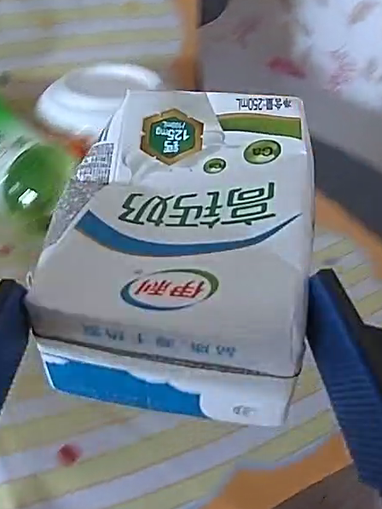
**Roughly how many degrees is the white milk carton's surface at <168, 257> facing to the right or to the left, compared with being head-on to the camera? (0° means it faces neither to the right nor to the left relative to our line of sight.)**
Left by 6°

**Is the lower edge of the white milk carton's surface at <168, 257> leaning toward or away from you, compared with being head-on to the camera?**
Toward

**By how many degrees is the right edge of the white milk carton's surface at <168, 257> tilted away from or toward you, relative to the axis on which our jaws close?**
Toward by 4°

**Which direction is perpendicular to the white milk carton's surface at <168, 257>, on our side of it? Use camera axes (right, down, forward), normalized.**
x=-0.04, y=-0.79, z=-0.61

